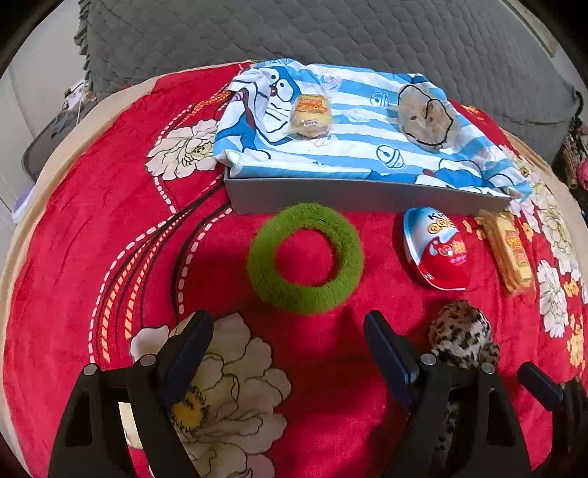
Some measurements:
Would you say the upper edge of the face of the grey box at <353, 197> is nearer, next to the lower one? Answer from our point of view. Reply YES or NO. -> YES
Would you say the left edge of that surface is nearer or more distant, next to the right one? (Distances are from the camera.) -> nearer
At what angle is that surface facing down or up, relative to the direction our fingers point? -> 42° down
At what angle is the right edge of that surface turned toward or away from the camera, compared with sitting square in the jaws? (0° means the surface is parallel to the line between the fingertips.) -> 4° away
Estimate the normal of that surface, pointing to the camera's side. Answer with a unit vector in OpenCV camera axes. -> (0.08, 0.81, -0.58)
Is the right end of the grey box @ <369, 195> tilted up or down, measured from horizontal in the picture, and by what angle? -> 2° down
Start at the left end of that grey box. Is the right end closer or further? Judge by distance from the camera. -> further
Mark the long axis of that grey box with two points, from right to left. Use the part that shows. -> <509, 209> and <225, 197>
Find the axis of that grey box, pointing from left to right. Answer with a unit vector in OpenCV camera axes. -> (1.00, -0.04, 0.08)
